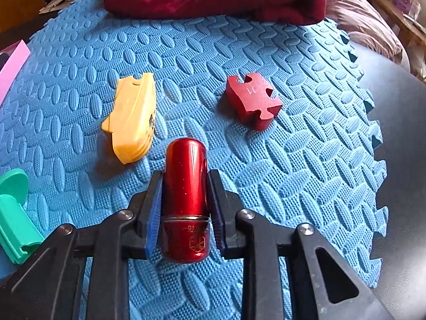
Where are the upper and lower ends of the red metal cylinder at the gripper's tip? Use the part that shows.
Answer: (185, 138) and (184, 263)
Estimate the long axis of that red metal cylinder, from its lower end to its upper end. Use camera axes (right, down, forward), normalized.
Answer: x=-0.04, y=-0.95, z=0.32
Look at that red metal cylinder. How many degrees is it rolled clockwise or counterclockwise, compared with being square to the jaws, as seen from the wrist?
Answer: clockwise by 1 deg
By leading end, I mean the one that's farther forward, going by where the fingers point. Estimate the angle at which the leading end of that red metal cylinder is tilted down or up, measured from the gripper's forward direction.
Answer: up by 46 deg
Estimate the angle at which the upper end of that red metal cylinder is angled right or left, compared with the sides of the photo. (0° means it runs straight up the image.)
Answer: right by 1 deg
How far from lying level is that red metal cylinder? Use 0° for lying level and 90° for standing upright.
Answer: 4 deg
